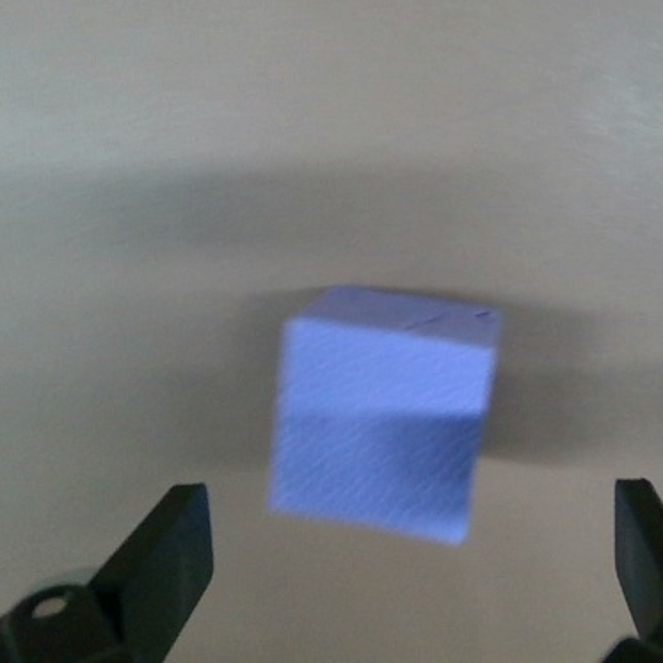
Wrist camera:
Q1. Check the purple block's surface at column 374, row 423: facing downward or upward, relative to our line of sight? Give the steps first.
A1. Normal (right, down, forward): [-0.24, 0.23, -0.94]
Result: downward

